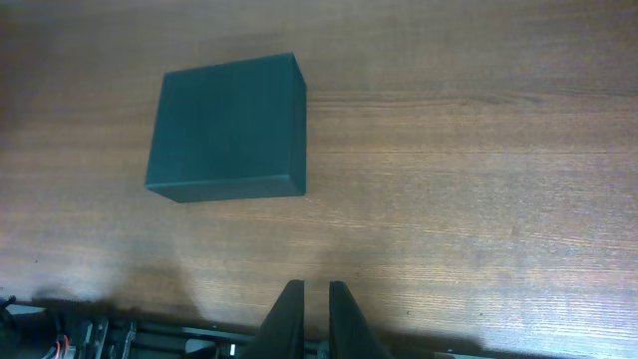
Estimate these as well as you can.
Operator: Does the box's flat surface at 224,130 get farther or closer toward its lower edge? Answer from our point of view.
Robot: Closer.
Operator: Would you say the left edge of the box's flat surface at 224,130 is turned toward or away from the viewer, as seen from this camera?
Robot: Away from the viewer.
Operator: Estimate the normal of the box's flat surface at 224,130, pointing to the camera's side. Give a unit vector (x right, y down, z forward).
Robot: [-0.20, -0.30, -0.93]
